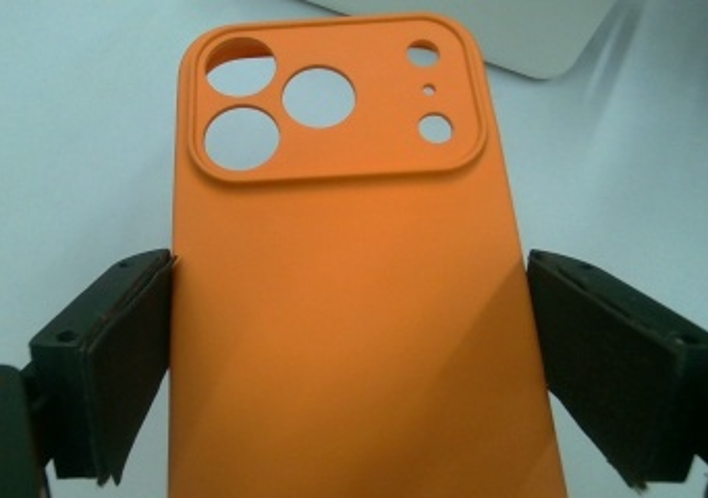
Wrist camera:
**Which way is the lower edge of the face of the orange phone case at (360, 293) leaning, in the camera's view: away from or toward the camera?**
toward

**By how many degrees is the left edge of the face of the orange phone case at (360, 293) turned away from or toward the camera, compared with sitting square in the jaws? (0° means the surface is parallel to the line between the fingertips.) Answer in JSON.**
{"direction": "away", "degrees": 1}

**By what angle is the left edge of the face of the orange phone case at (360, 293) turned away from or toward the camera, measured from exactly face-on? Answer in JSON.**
{"direction": "toward", "degrees": 7}

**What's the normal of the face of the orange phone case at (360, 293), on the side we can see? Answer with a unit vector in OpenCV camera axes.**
(0.10, -0.27, -0.96)

